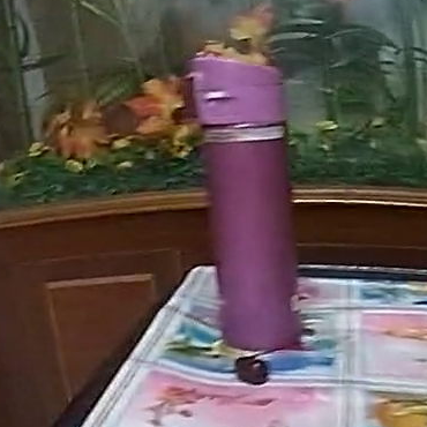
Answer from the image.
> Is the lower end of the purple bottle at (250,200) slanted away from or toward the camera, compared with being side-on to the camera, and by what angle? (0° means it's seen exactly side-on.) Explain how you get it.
Ends: lower (260,351); upper (236,52)
Axis, upper to lower (right, down, forward): [0.08, 0.98, 0.20]
Result: 11 deg away
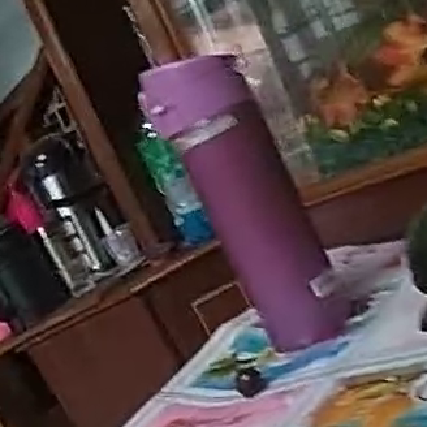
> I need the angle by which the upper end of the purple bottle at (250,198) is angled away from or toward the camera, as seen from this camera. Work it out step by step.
Ends: upper (182,51); lower (321,346)
Axis, lower to upper (right, down, forward): [-0.45, -0.89, -0.07]
Result: 4 deg toward
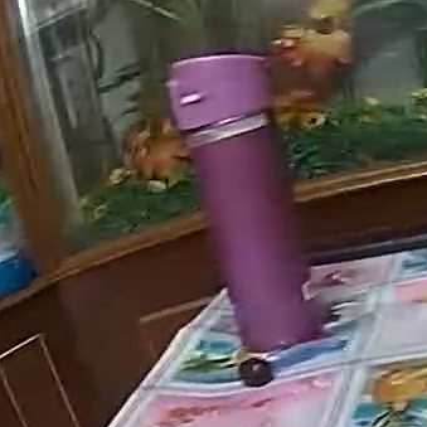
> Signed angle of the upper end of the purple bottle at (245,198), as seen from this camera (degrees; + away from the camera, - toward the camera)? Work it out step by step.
Ends: upper (215,49); lower (282,348)
Axis, lower to upper (right, down, forward): [-0.27, -0.95, -0.14]
Result: -8
